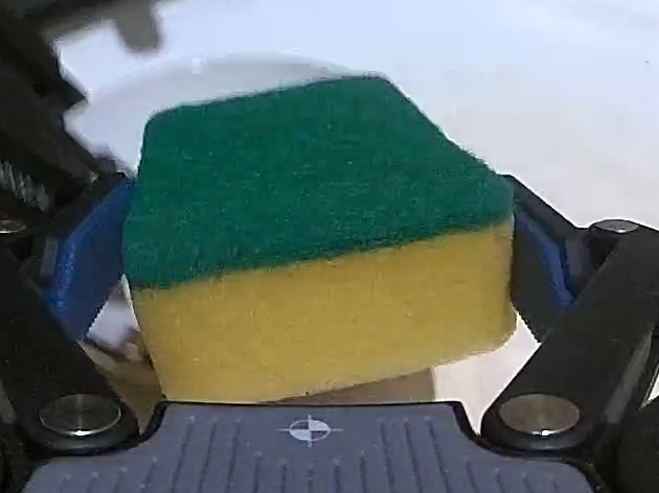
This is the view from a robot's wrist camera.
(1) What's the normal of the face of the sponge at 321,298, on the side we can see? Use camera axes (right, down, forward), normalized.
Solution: (0.16, 0.44, -0.88)
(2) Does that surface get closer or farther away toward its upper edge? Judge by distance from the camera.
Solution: closer
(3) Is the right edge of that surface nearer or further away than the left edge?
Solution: further away
